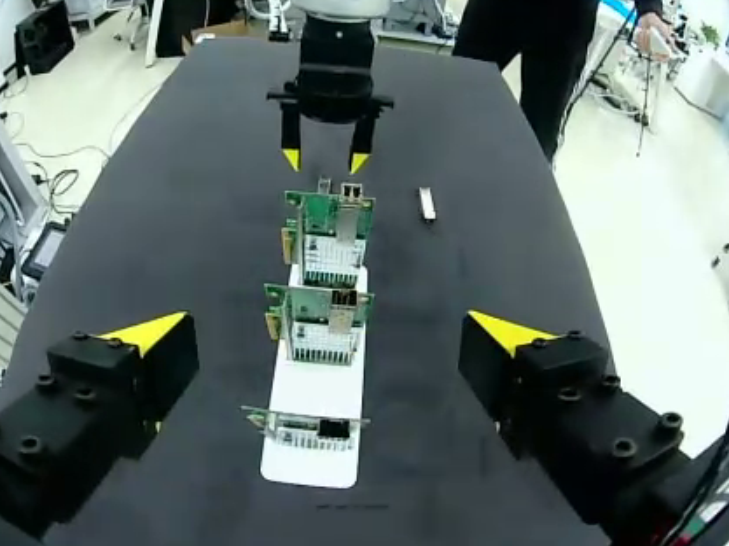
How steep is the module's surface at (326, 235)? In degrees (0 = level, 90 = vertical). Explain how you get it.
Normal (right, down, forward): [-0.10, 0.83, -0.55]
Up: [0.09, -0.50, -0.86]
Result: 88°

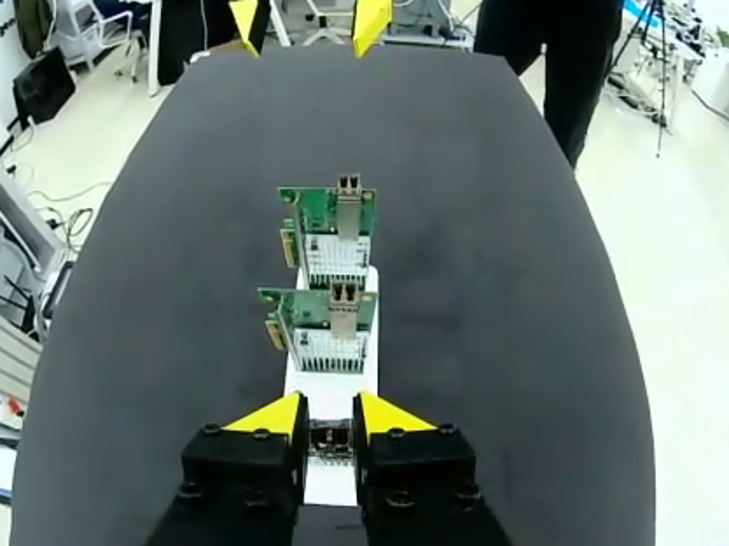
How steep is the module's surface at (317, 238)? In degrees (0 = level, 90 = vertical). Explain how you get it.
Normal (right, down, forward): [-0.02, 0.82, -0.57]
Up: [0.01, -0.52, -0.85]
Result: 87°

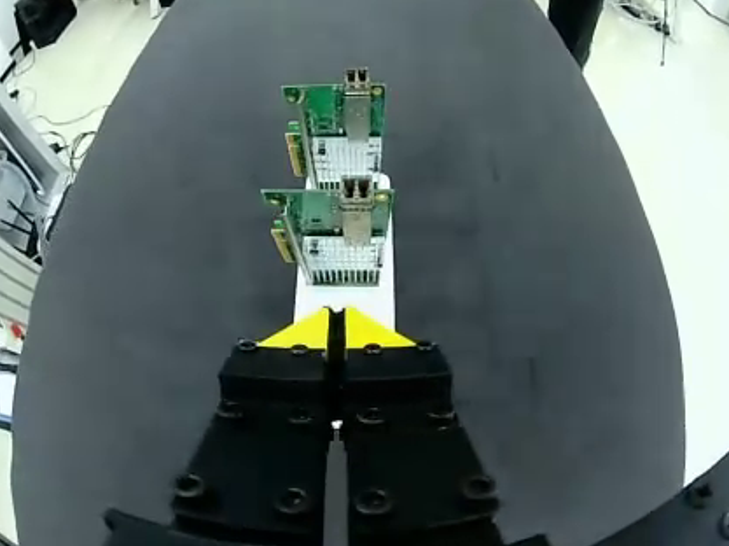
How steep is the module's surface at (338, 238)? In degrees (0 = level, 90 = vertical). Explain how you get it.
Normal (right, down, forward): [-0.15, 0.94, -0.32]
Up: [-0.02, -0.33, -0.94]
Result: 90°

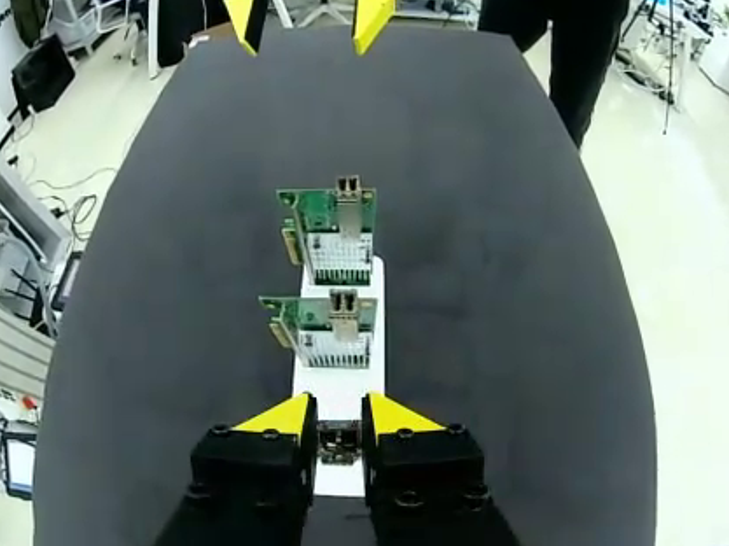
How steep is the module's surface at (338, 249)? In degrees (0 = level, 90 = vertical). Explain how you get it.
Normal (right, down, forward): [-0.07, 0.89, -0.45]
Up: [-0.02, -0.46, -0.89]
Result: 90°

